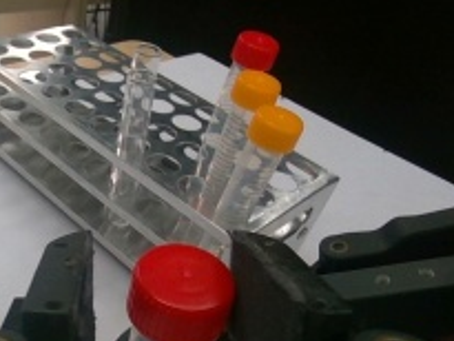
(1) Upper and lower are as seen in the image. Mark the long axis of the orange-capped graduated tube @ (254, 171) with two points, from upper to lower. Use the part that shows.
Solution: (286, 109) and (224, 229)
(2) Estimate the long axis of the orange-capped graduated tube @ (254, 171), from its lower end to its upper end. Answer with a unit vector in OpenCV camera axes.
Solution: x=0.31, y=-0.71, z=-0.64
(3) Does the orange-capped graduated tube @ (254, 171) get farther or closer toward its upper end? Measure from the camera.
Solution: Closer
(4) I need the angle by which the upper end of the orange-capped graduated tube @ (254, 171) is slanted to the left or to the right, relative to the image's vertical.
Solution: Right by 27°
